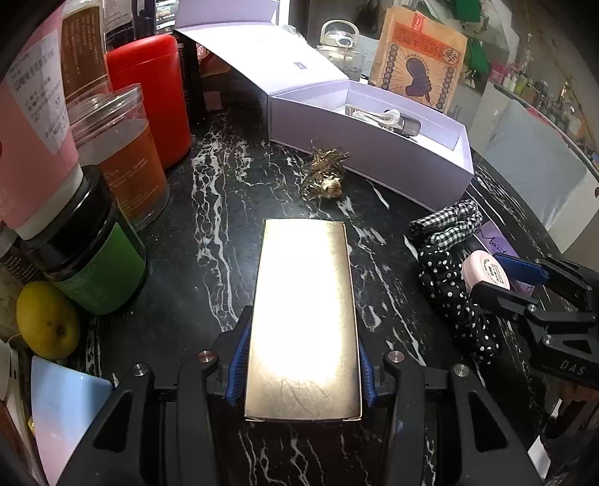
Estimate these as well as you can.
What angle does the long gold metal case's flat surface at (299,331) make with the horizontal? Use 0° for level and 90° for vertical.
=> 5°
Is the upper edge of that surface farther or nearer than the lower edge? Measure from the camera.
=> farther
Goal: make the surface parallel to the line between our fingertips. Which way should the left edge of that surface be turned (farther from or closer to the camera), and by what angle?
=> turn it 1° closer to the camera
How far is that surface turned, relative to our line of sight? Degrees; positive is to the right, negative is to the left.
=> -1
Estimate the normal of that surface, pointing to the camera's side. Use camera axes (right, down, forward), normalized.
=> (-0.01, -0.60, -0.80)
